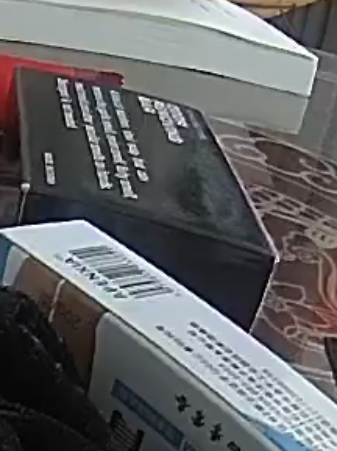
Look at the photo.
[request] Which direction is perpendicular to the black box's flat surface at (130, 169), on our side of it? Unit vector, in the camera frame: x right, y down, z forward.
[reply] x=0.30, y=-0.88, z=-0.37
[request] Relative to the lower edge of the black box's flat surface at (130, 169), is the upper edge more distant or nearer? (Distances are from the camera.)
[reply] More distant
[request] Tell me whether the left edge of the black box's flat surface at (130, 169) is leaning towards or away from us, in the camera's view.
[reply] Towards
